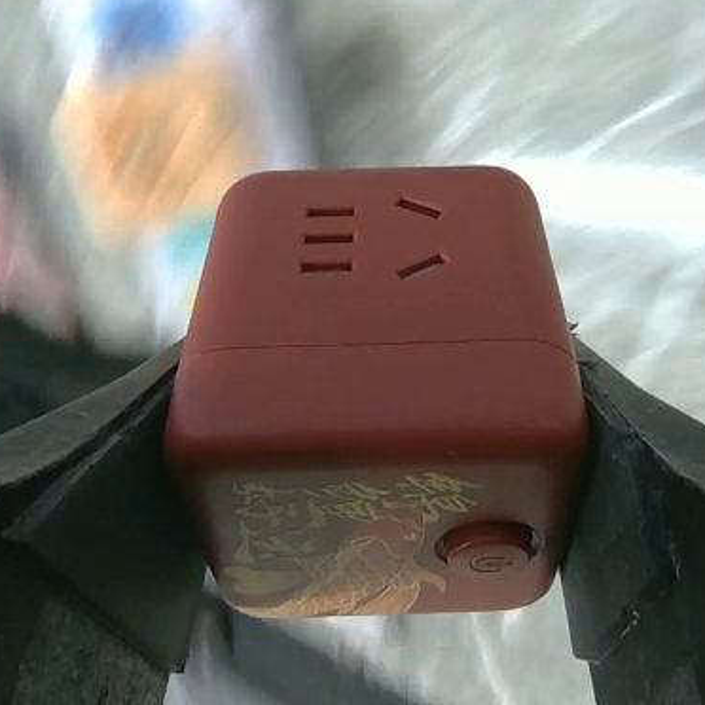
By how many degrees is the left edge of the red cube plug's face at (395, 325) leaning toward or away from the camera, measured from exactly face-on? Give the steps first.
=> Normal (right, down, forward): (-0.06, -0.61, -0.79)
Result: Away from the camera by 1 deg
